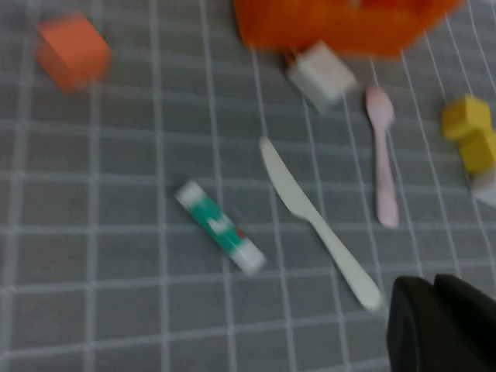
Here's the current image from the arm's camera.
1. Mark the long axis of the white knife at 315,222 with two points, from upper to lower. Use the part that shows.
255,143 and 380,308
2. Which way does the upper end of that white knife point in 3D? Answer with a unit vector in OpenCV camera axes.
[-0.60, -0.80, 0.09]
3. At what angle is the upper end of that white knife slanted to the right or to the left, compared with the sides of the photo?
37° left
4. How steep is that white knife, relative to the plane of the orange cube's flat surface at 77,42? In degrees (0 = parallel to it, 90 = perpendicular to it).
2°
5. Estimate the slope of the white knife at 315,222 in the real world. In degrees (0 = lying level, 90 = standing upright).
1°
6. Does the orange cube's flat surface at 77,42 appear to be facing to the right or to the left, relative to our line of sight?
right
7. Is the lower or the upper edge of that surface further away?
upper
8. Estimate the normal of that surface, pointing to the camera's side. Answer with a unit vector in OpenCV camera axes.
[0.40, -0.43, -0.81]
